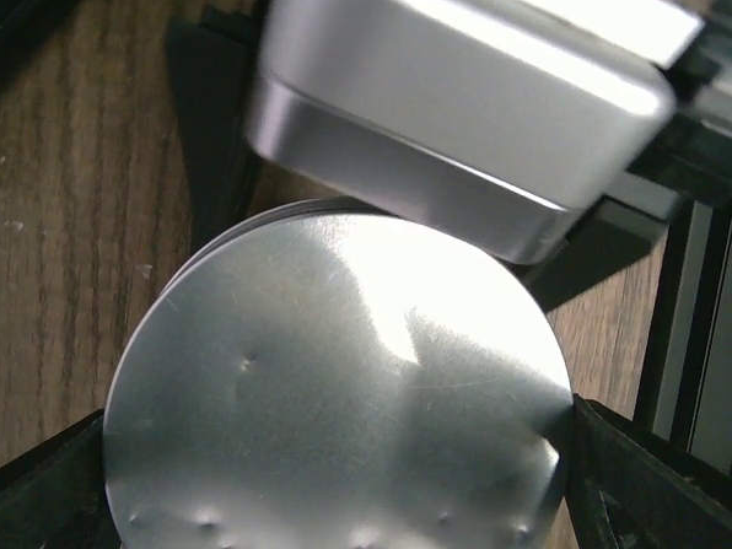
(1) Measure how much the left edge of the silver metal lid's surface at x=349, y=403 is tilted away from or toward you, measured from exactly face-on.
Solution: 5° toward.
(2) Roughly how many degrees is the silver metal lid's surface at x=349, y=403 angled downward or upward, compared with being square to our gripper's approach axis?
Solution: 19° up.
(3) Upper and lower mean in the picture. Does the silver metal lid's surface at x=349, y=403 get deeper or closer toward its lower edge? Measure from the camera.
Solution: Deeper.
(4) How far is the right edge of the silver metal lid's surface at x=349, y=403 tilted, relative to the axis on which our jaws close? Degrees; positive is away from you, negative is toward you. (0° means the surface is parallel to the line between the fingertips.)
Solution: 4
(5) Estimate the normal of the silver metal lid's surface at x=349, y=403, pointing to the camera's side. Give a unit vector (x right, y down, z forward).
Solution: [0.12, 0.13, -0.98]
